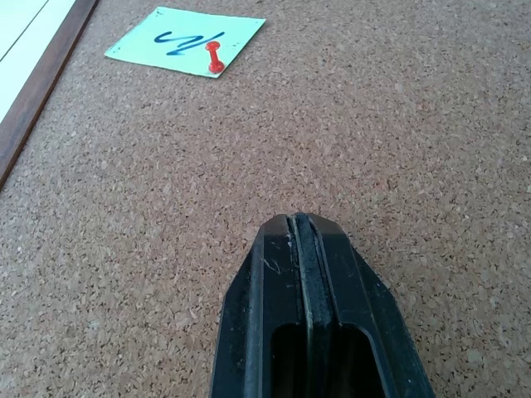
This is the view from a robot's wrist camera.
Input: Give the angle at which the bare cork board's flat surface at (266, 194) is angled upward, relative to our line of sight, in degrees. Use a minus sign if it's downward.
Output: 33
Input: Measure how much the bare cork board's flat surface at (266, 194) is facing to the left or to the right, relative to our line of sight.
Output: 10 deg to the left
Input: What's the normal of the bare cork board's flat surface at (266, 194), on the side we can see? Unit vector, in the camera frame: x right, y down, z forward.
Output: x=-0.16, y=-0.52, z=-0.84
